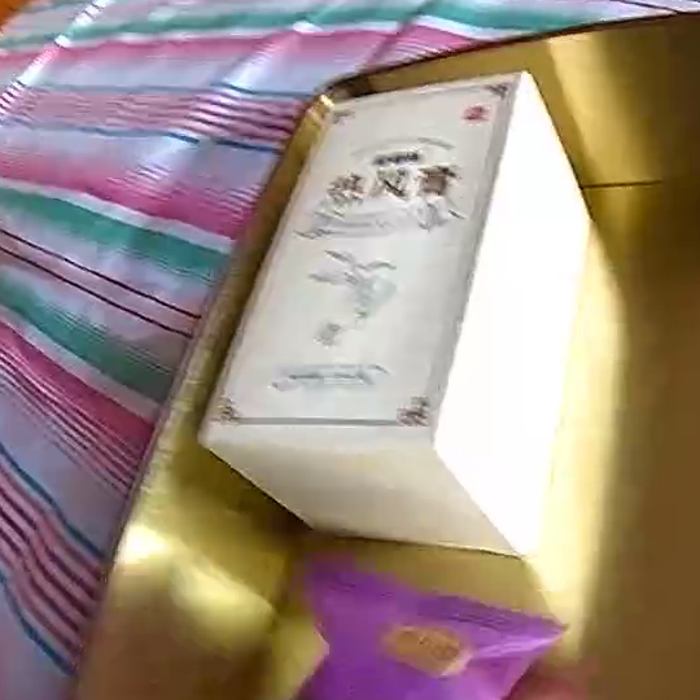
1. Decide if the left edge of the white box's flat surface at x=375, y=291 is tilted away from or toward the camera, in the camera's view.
away from the camera
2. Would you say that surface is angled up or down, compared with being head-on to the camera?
up
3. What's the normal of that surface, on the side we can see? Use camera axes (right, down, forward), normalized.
(-0.44, -0.53, -0.72)
